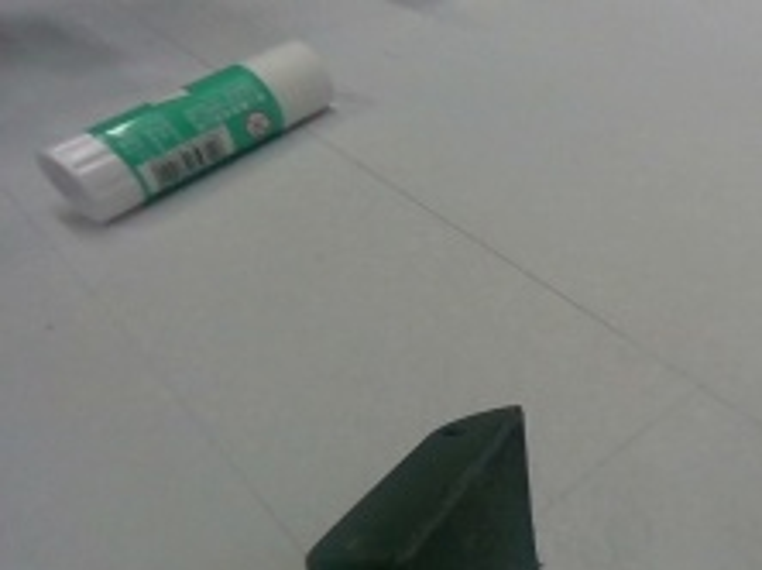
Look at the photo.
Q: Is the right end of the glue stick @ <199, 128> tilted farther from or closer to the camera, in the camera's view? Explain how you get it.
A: Ends: right <324, 64>; left <58, 199>
Axis, left to right (right, down, forward): x=0.69, y=-0.59, z=0.43
Result: farther from the camera
